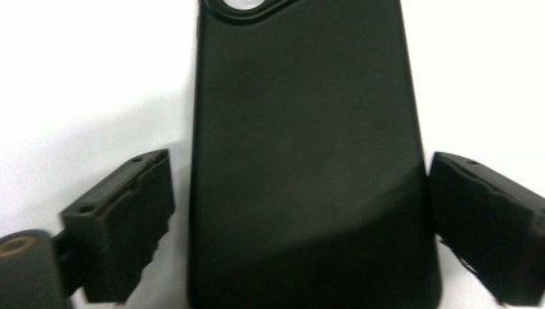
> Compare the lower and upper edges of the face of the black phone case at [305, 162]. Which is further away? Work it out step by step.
Normal (right, down, forward): [-0.03, -0.18, -0.98]
Result: The upper edge.
